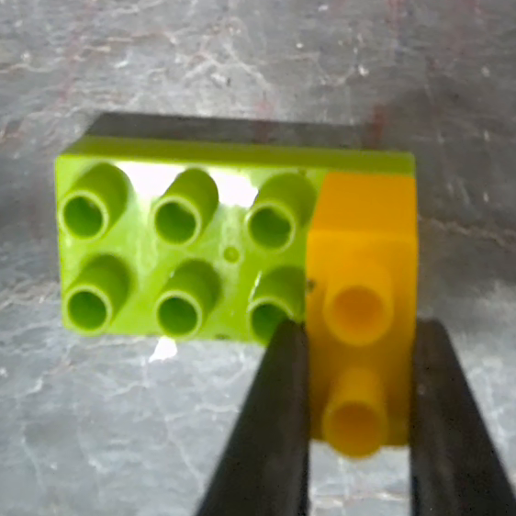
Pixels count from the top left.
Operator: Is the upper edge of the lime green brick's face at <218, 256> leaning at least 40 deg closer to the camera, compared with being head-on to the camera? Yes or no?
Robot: no
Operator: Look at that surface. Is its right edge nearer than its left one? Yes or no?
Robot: yes
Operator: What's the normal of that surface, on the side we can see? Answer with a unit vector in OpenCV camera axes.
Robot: (-0.24, 0.41, -0.88)
